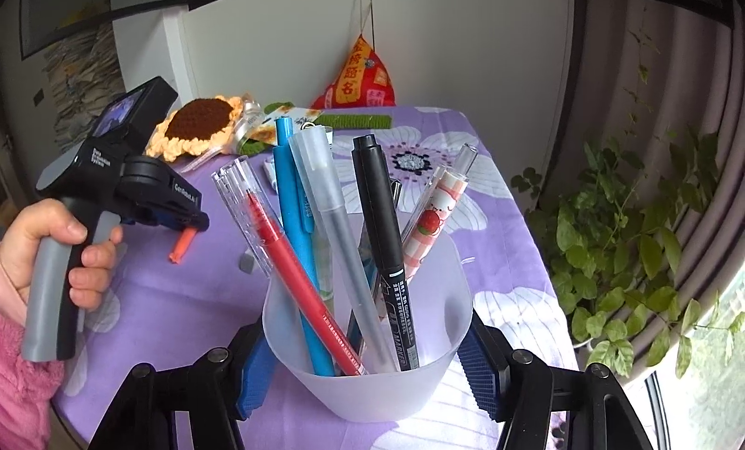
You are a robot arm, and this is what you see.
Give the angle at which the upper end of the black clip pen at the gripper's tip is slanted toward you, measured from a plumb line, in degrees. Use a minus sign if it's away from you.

-24

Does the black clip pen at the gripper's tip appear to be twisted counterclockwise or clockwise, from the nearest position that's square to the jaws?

Counterclockwise

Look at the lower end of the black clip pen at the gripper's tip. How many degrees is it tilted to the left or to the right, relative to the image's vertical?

11° to the right

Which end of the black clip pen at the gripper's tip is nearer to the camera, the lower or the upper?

The upper end

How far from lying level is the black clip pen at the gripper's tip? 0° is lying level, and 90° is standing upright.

64°

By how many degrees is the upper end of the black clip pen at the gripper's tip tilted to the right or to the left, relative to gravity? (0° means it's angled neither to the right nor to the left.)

11° to the left

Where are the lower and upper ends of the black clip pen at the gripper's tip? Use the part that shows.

409,369 and 365,135

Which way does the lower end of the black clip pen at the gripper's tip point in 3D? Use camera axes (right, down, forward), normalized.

(0.19, 0.94, 0.28)

